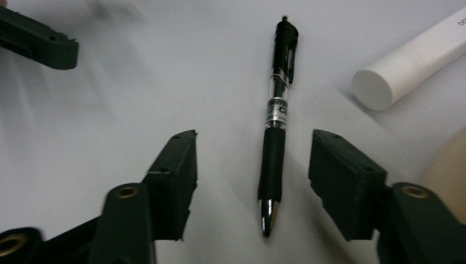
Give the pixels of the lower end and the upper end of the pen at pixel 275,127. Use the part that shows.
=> 264,236 and 287,15
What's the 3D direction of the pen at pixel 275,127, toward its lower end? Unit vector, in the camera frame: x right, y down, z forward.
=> x=-0.17, y=0.87, z=-0.46
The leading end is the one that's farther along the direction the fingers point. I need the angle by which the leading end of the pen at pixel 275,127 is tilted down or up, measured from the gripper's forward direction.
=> 44° up.
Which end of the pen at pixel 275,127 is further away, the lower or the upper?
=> The upper end.
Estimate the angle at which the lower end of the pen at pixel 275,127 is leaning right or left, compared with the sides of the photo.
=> 6° left.
